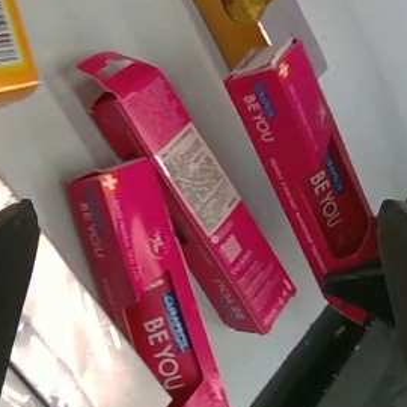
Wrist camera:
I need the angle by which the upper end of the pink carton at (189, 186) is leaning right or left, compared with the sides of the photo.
left by 31°
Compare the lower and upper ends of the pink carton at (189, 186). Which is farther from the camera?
the lower end
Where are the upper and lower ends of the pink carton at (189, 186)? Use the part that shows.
(106, 48) and (274, 328)
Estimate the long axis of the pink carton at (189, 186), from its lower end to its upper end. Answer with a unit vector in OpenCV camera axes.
x=-0.49, y=-0.81, z=-0.33
